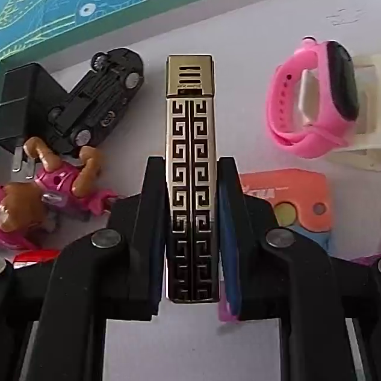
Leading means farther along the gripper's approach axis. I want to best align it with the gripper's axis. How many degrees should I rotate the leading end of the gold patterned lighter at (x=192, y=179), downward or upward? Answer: turn it 50° down
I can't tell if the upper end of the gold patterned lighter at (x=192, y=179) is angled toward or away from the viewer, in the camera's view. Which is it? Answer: away
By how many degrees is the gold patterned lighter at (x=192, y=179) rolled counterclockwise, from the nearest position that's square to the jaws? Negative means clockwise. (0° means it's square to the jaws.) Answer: 0
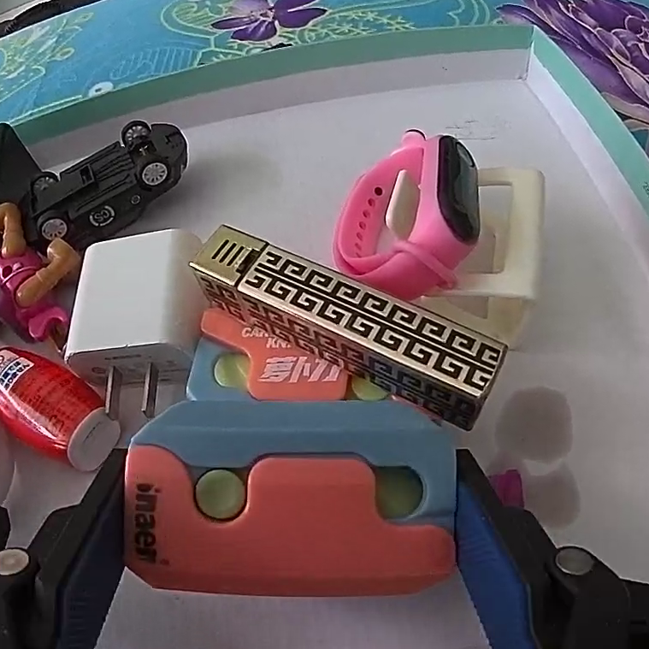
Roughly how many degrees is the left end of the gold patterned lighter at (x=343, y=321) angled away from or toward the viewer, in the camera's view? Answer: 18° away
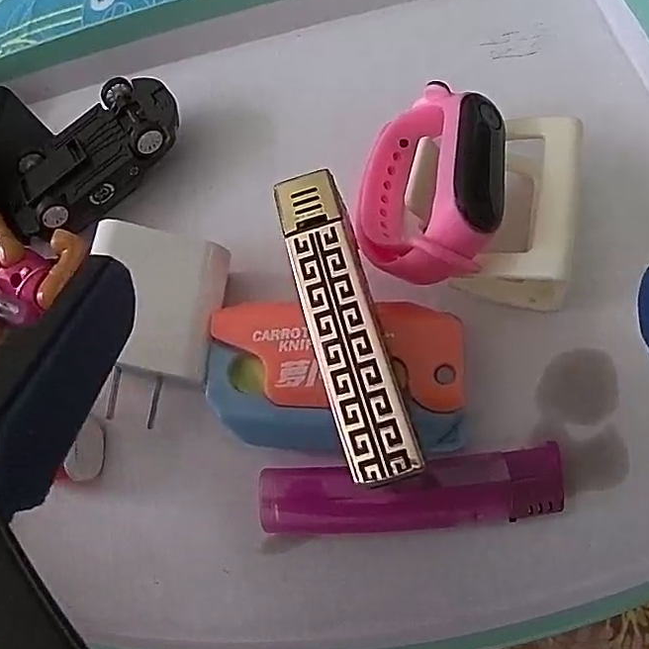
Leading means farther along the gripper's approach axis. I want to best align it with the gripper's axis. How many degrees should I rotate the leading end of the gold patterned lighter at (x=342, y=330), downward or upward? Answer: turn it 36° down
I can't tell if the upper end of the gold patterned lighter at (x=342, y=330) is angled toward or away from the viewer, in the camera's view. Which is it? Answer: away
